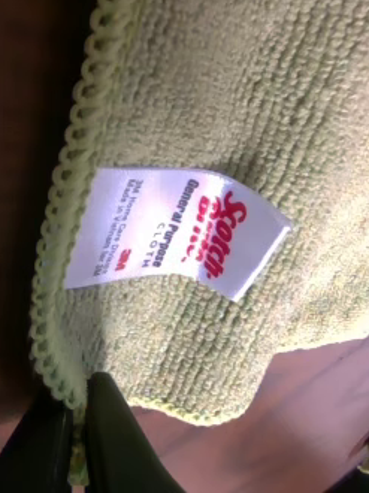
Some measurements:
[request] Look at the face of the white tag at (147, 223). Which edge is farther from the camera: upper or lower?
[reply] Lower
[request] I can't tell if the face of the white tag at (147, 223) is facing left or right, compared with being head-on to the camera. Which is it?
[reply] Right
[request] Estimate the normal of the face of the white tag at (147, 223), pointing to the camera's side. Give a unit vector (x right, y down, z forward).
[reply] [0.65, 0.52, -0.55]
